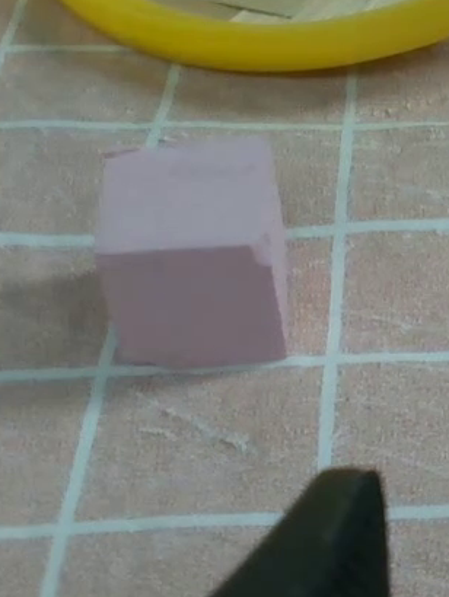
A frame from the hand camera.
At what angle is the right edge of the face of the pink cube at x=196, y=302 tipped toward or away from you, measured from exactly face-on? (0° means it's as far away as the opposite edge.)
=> Toward by 7 degrees
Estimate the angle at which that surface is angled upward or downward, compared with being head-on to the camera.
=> Down by 45 degrees
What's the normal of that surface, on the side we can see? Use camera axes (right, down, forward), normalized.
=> (-0.07, 0.71, -0.70)
